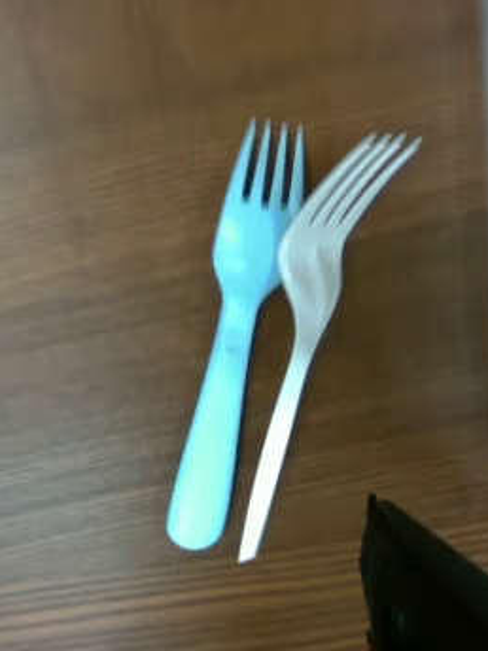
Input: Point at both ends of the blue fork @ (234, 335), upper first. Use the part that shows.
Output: (275, 123) and (191, 549)
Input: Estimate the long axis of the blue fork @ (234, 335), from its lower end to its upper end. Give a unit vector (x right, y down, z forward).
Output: (0.18, -0.90, -0.39)
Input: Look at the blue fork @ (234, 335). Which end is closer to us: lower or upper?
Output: The upper end
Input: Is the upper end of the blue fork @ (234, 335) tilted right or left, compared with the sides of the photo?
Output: Right
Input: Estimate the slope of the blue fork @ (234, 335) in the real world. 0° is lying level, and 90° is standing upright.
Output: 2 deg
